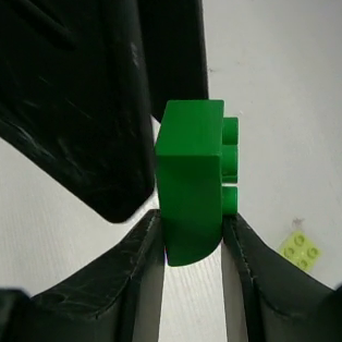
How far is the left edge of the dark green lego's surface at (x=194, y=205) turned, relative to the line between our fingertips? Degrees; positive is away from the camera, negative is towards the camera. 2
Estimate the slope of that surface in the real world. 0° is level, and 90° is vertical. 61 degrees.
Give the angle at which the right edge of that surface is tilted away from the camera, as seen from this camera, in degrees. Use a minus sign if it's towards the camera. -3
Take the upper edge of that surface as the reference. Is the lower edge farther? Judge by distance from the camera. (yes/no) Yes.
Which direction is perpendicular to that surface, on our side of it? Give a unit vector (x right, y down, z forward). [-0.08, 0.61, -0.79]
